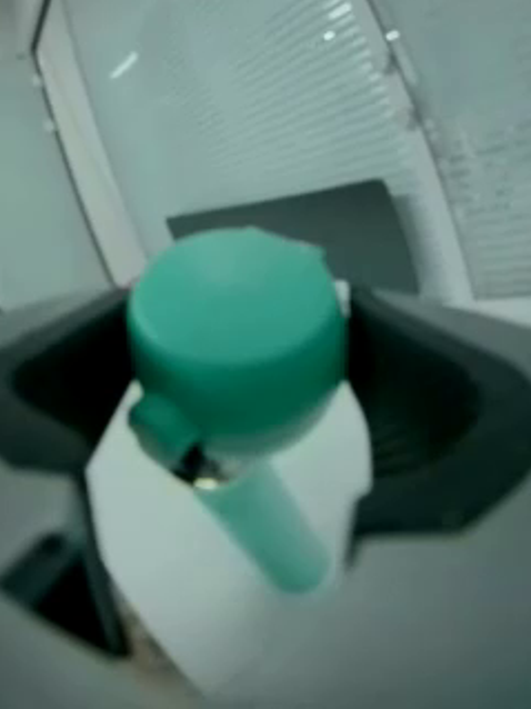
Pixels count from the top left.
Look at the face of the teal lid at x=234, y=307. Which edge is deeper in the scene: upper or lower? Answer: Upper
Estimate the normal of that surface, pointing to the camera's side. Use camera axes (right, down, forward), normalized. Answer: [0.06, -0.32, -0.95]
